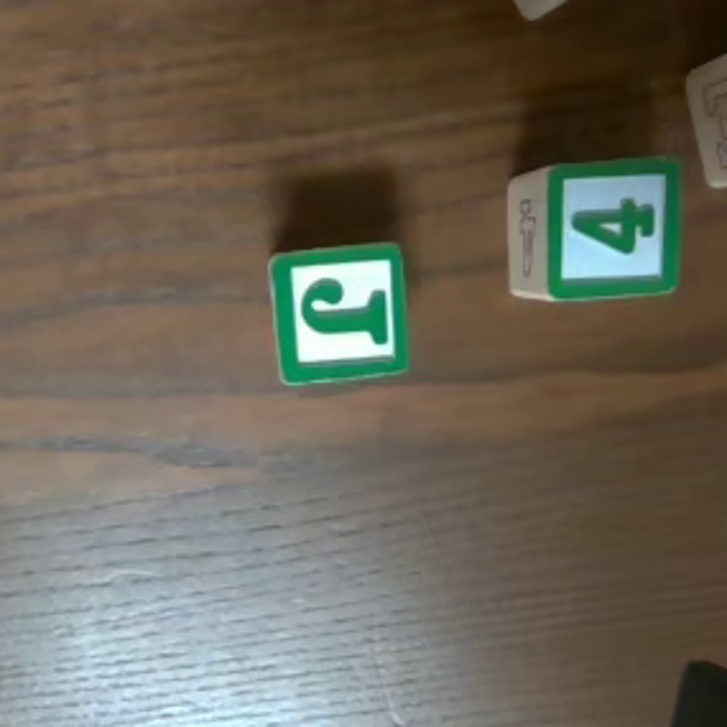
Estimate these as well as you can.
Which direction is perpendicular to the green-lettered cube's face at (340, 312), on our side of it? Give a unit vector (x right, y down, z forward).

[0.12, 0.10, -0.99]

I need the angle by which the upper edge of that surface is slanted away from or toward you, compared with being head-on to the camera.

Toward by 3°.

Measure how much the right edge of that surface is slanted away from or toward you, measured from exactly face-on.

Away by 5°.

